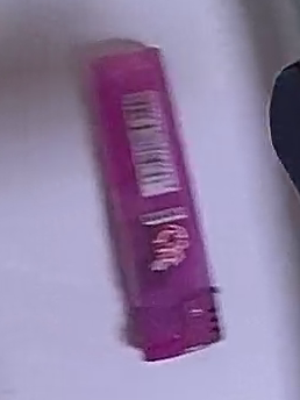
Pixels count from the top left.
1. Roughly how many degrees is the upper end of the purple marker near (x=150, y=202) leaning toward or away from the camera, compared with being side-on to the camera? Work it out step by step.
Ends: upper (x=117, y=48); lower (x=180, y=355)
Axis, lower to upper (right, down, forward): [-0.22, -0.97, 0.05]
Result: 3 degrees away
